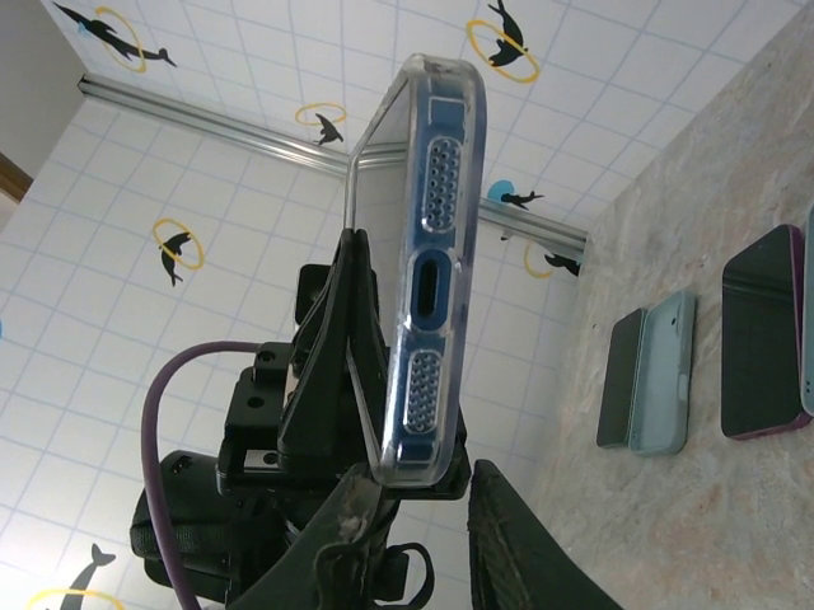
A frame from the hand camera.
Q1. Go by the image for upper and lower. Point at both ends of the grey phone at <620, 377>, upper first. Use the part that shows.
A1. <630, 307> and <609, 449>

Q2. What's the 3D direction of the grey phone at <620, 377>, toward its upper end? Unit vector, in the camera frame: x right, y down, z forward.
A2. x=0.28, y=-0.90, z=0.34

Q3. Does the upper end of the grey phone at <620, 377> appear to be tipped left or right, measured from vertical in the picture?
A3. right

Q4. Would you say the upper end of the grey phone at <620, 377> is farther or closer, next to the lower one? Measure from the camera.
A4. farther

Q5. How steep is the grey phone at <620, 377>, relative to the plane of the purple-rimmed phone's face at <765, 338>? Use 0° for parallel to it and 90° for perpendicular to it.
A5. 1°

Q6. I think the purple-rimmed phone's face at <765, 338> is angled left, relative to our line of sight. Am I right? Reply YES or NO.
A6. YES

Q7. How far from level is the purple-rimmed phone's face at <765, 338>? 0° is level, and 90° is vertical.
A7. 2°

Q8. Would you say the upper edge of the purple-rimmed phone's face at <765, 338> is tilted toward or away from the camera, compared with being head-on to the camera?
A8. away

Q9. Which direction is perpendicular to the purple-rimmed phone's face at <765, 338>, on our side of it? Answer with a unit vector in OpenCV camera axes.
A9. x=-0.96, y=-0.29, z=0.01

